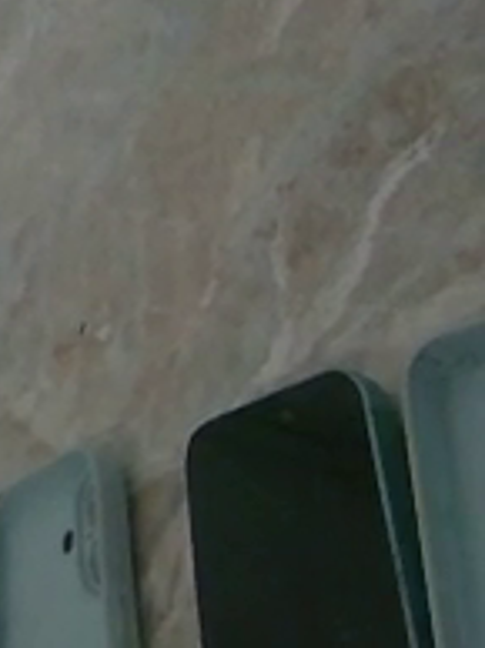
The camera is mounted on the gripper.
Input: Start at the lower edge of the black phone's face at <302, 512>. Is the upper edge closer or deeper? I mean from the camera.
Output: deeper
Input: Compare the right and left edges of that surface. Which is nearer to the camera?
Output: right
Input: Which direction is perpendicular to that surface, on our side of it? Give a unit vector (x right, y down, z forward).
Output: x=-0.78, y=-0.28, z=-0.56
